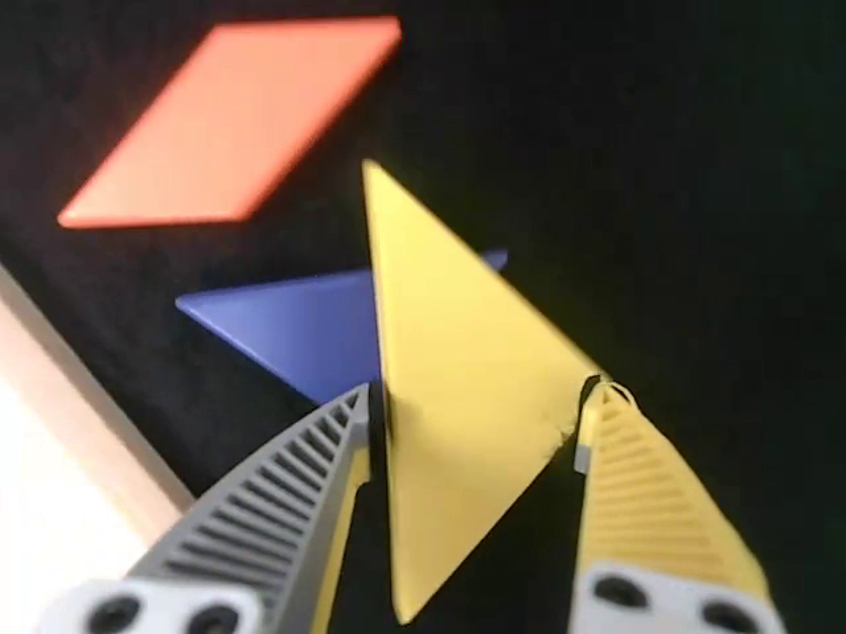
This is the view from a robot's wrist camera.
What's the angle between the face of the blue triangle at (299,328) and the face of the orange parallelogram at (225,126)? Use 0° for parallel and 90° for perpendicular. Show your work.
Normal (right, down, forward): x=0.12, y=0.11, z=-0.99
Other normal: x=0.11, y=0.13, z=-0.99
Result: 1 degree
